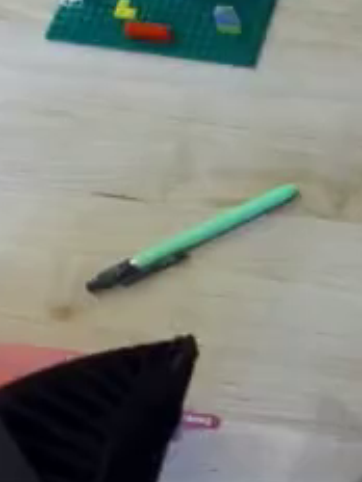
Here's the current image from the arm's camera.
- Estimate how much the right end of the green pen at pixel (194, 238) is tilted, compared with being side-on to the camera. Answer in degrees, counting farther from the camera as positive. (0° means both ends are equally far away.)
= -1
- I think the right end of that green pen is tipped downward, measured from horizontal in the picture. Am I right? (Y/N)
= N
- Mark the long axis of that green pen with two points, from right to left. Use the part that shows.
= (295, 187) and (88, 292)
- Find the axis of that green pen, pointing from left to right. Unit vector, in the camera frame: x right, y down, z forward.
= (0.88, -0.46, -0.04)
